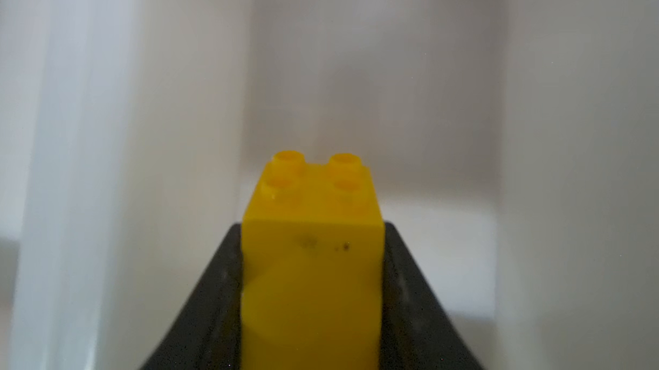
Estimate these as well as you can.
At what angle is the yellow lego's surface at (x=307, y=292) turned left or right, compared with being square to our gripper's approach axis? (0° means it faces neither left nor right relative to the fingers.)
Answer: 1 degree right
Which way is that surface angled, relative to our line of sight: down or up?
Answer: down
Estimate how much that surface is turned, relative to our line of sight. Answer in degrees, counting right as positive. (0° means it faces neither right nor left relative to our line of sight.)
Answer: 1
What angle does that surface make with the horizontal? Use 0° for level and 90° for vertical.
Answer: 8 degrees
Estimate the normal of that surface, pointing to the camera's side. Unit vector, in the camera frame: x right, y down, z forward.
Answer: x=0.06, y=0.22, z=-0.97
